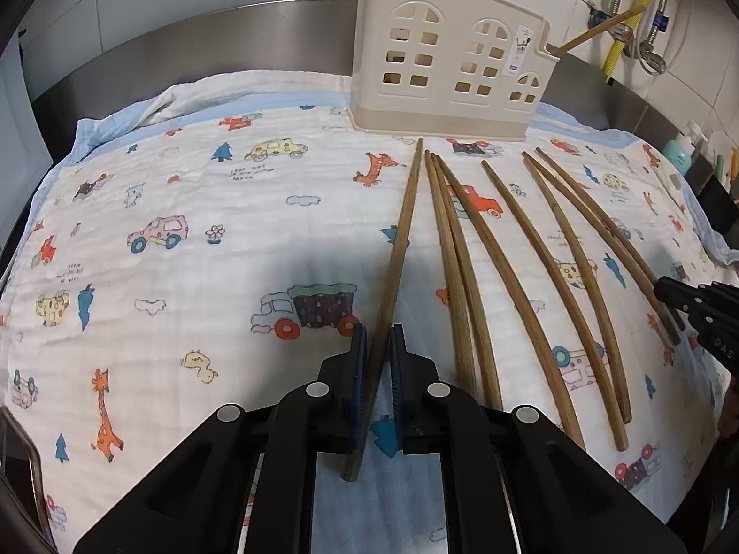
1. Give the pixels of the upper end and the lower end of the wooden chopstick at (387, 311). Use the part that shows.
(419, 137) and (350, 481)
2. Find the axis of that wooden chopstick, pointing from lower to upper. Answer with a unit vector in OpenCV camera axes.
x=0.21, y=-0.83, z=0.52
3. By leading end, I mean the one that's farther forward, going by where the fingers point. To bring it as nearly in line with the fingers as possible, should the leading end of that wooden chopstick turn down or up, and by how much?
turn it 39 deg down
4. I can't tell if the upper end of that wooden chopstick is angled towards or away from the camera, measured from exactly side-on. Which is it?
away
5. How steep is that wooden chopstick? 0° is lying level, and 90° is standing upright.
1 deg
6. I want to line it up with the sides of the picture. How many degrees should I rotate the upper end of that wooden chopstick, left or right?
turn it 11 deg left
